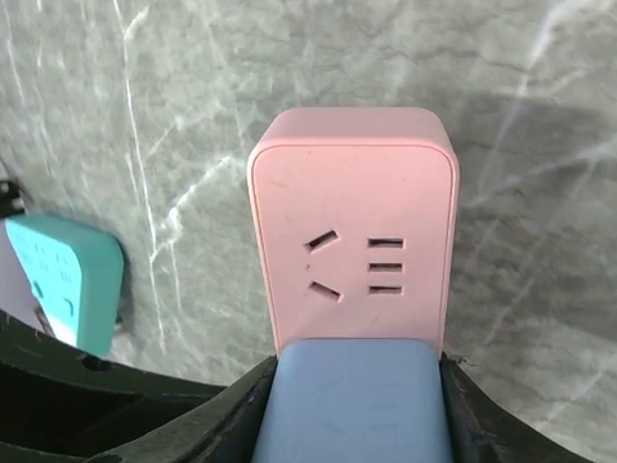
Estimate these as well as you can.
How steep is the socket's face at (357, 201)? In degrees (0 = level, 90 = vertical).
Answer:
38 deg
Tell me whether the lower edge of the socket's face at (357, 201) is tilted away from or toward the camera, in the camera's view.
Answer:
away from the camera
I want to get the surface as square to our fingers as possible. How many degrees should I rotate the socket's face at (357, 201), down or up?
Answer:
turn it down by 13 deg
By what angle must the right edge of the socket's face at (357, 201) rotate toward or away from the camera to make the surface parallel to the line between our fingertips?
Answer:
0 deg
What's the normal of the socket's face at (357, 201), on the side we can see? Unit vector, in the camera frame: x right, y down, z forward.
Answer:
[-0.13, 0.48, -0.87]
